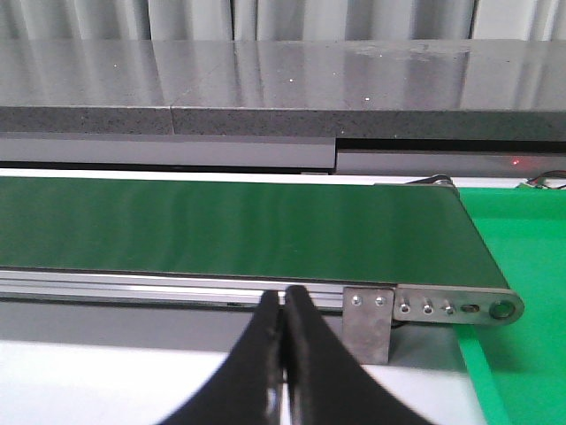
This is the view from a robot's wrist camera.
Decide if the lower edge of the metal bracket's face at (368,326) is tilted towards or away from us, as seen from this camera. away from us
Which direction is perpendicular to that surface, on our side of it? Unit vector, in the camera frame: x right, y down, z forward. x=-0.10, y=0.49, z=-0.87
